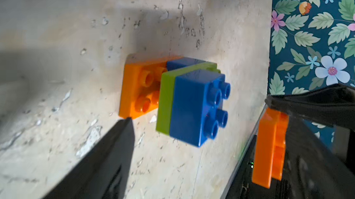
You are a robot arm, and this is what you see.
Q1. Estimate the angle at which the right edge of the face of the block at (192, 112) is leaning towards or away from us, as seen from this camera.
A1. towards by 31 deg

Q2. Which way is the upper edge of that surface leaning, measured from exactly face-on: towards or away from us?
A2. towards

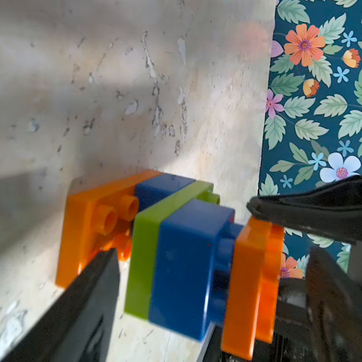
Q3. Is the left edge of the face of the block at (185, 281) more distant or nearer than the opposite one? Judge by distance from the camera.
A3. more distant

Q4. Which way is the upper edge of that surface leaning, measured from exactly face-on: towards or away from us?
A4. towards

